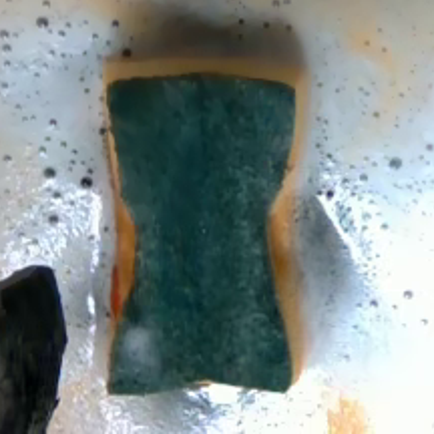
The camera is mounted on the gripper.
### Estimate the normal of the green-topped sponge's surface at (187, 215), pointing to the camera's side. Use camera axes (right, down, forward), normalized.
x=-0.06, y=0.31, z=-0.95

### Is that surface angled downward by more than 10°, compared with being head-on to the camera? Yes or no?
Yes.

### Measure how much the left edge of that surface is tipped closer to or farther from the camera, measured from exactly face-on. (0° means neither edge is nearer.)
6° farther from the camera.

